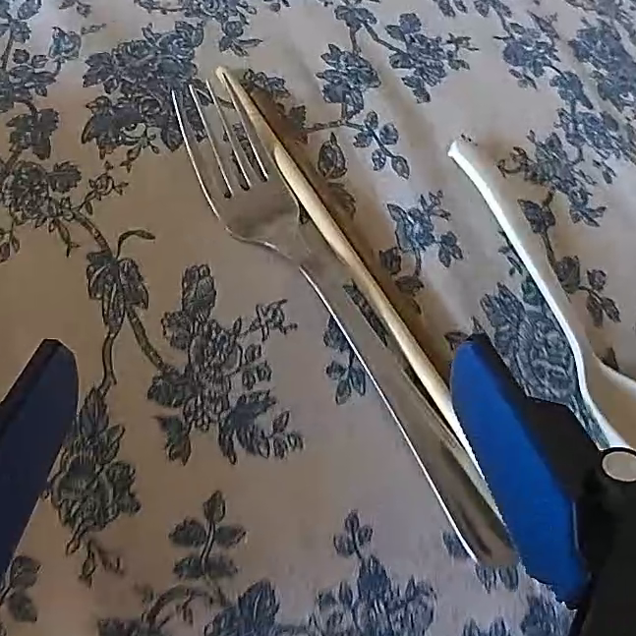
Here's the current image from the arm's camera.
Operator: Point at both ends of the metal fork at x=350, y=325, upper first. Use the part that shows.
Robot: x=180, y=88 and x=519, y=558
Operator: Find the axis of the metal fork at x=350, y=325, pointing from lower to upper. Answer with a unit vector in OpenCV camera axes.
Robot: [-0.56, -0.80, 0.24]
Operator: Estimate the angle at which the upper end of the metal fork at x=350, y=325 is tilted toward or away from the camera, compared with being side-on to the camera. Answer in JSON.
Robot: {"direction": "away", "degrees": 15}
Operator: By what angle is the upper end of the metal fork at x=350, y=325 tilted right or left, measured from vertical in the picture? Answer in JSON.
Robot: {"direction": "left", "degrees": 36}
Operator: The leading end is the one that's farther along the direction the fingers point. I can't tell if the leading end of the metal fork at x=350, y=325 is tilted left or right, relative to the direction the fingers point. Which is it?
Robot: Left.
